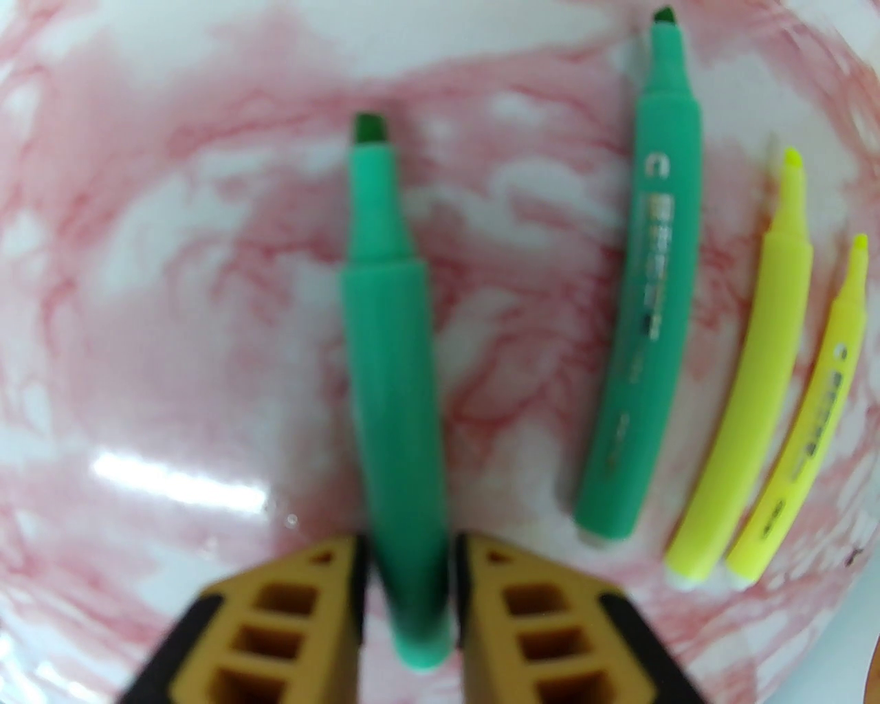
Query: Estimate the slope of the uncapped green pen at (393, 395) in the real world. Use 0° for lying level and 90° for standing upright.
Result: 4 deg
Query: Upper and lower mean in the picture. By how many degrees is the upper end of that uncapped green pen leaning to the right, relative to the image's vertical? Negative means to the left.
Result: -6
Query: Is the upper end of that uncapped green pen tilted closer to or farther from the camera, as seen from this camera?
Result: Closer
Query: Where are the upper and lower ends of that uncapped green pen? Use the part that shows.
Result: (367, 112) and (427, 669)
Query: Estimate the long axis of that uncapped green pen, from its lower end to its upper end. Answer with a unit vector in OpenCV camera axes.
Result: (-0.08, -0.98, -0.18)
